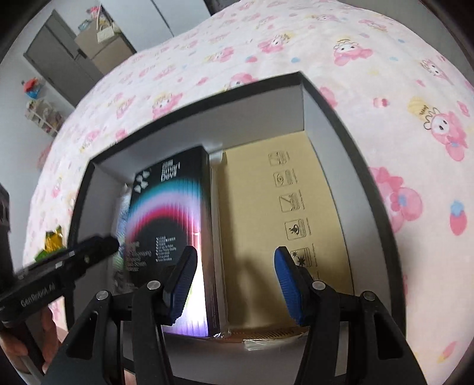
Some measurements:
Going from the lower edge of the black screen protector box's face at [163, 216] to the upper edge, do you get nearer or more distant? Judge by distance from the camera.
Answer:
More distant.
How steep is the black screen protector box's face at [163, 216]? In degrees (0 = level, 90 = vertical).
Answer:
3°.
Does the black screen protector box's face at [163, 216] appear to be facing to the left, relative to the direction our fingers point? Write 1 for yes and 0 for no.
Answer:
1
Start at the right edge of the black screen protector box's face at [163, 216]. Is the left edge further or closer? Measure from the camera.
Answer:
Further.
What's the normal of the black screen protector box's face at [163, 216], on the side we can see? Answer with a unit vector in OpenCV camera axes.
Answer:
x=-0.30, y=-0.44, z=-0.85
